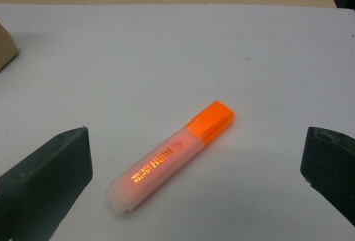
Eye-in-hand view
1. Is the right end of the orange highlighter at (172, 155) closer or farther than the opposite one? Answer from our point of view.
Farther.
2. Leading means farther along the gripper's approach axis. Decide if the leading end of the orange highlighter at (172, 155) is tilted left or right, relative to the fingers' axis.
Right.
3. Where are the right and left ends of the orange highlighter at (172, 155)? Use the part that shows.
(228, 107) and (111, 205)
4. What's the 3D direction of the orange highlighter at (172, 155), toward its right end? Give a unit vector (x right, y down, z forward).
[0.74, -0.57, 0.36]
